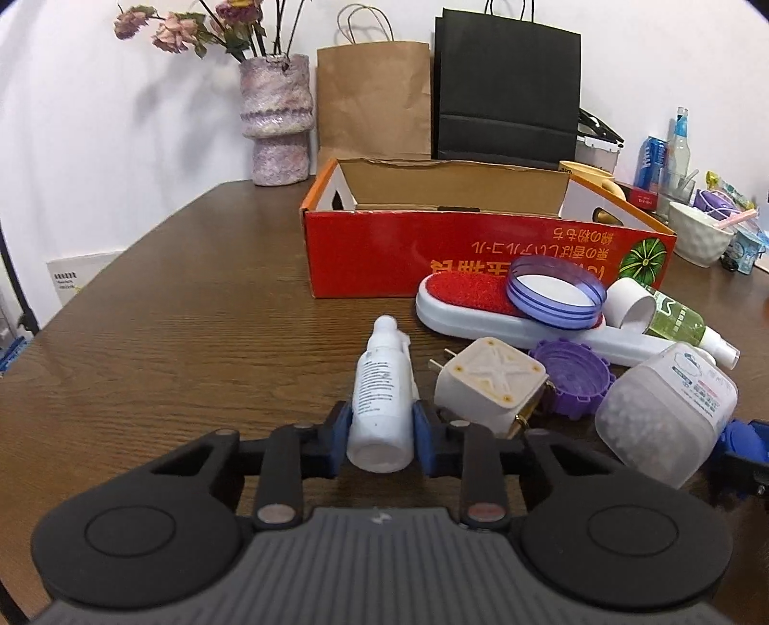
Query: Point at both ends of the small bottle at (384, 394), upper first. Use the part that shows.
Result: (391, 315) and (376, 472)
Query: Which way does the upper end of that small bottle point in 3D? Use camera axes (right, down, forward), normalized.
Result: [0.06, -0.53, 0.85]
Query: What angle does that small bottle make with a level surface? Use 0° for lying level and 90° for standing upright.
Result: 2 degrees
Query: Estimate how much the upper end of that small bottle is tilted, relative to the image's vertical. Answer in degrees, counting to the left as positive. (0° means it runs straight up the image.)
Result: -5
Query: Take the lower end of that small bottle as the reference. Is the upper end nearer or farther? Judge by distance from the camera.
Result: farther
